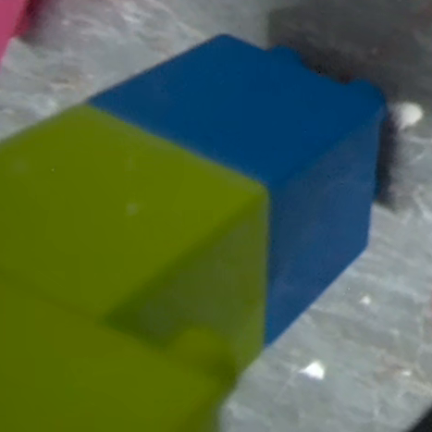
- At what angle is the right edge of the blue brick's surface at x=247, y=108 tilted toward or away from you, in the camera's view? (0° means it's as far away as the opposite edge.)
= toward by 2 deg
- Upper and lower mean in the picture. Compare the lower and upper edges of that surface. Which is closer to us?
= lower
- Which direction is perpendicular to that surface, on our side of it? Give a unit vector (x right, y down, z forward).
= [-0.05, -0.68, -0.73]
